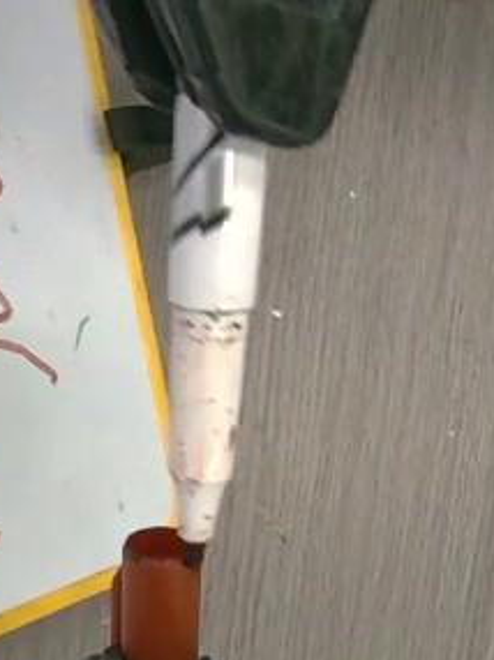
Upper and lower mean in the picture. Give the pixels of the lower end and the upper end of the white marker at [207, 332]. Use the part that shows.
[196, 545] and [220, 98]
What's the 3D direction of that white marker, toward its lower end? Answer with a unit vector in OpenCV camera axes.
[-0.06, 0.95, 0.29]
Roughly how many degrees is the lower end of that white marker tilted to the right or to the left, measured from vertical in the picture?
3° left.
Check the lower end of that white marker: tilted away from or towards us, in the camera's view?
Away.
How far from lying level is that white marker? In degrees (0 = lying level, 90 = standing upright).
23°.
